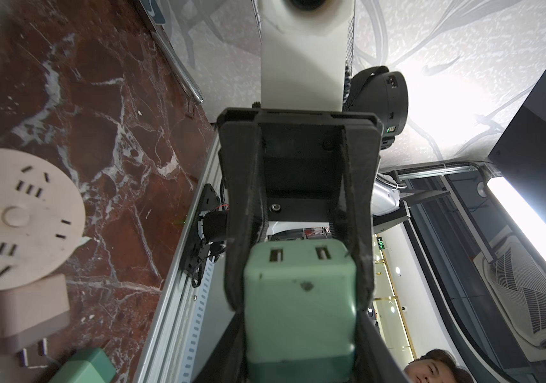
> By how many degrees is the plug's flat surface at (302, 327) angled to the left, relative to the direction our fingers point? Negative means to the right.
-5
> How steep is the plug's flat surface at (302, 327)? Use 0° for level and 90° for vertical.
81 degrees.
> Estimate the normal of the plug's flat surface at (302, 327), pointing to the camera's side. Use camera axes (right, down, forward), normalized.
x=-0.05, y=0.07, z=-1.00
